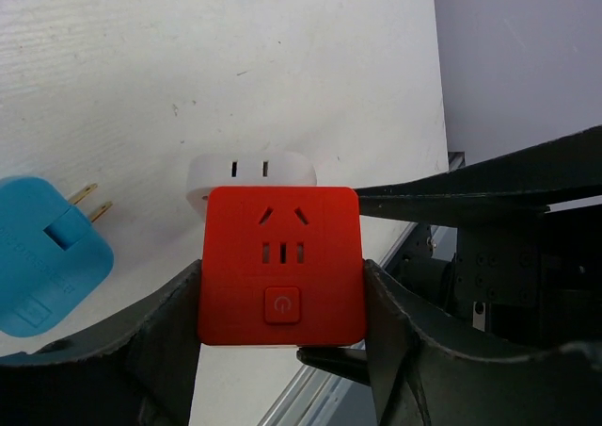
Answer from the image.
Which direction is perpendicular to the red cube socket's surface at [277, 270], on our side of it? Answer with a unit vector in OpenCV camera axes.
(0.04, -0.35, -0.94)
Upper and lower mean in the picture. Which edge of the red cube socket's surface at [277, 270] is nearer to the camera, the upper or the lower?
lower
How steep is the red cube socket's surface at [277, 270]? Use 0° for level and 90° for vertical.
54°
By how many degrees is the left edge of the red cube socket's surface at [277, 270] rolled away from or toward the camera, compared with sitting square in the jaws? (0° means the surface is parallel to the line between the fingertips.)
2° toward
